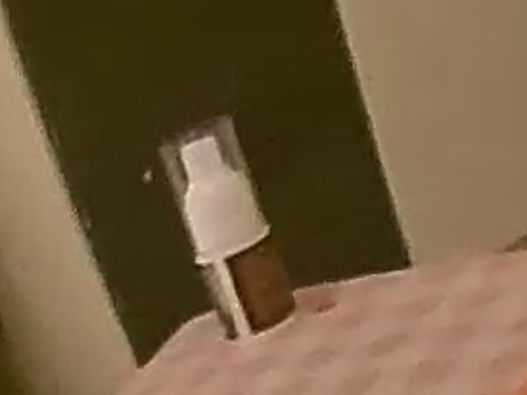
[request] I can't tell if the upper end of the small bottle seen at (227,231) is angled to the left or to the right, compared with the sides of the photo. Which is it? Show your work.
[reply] Ends: upper (194,131); lower (263,331)
Result: left
